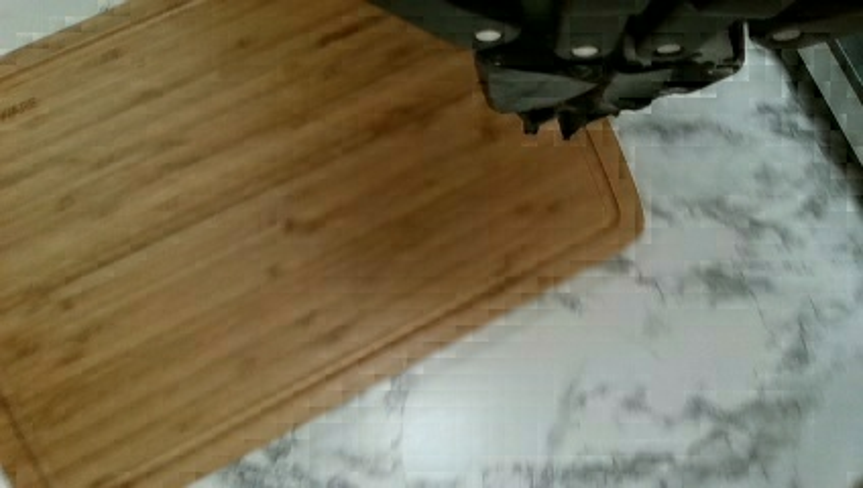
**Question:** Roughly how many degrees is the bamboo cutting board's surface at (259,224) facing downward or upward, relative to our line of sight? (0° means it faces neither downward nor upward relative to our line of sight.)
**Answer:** 13° up

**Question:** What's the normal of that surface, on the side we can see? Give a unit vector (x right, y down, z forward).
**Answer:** [0.03, -0.19, -0.98]

